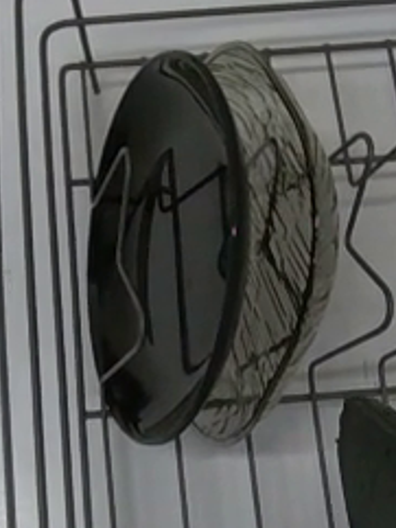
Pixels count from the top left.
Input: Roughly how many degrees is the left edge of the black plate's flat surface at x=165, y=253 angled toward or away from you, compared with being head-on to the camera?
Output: away by 65°
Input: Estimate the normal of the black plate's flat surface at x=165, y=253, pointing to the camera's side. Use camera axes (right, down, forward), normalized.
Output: [-0.89, -0.05, -0.46]
